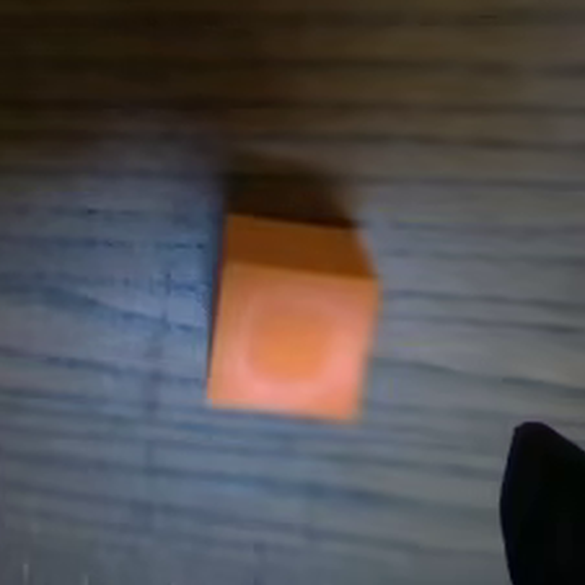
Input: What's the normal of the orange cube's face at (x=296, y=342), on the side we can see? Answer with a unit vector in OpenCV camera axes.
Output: [0.13, 0.35, -0.93]
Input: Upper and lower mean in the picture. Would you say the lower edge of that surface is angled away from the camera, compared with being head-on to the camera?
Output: yes
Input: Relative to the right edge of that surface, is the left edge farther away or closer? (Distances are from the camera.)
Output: closer
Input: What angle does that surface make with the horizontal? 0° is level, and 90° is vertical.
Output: 3°
